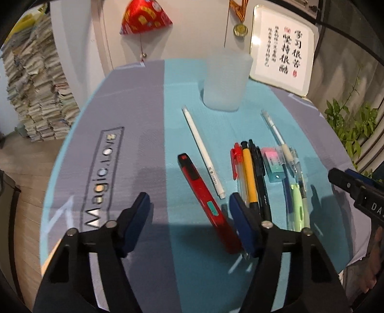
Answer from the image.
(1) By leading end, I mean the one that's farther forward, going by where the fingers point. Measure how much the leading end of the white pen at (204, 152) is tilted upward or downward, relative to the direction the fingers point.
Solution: 41° up.
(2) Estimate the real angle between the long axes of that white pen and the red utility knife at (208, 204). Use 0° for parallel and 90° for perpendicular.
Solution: 10°.
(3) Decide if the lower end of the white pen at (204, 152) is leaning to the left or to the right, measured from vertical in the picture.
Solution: Right.
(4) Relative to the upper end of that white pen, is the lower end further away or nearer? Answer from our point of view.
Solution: Nearer.
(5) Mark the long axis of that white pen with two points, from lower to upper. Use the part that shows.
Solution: (223, 198) and (183, 106)
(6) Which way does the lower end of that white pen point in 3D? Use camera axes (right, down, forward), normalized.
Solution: [0.29, 0.80, -0.53]
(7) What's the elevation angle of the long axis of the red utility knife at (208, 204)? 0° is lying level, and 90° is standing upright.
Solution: 2°.
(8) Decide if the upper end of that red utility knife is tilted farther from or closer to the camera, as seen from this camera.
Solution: Farther.
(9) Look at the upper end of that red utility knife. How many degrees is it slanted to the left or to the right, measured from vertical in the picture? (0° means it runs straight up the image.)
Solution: 30° left.
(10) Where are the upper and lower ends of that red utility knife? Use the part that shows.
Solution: (180, 154) and (237, 252)
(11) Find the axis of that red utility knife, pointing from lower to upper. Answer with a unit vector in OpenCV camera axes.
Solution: [-0.46, -0.75, 0.47]
